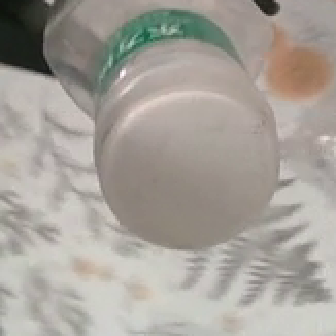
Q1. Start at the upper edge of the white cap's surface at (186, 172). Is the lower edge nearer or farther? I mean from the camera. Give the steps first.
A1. Normal (right, down, forward): x=0.08, y=0.42, z=-0.91
Result: farther

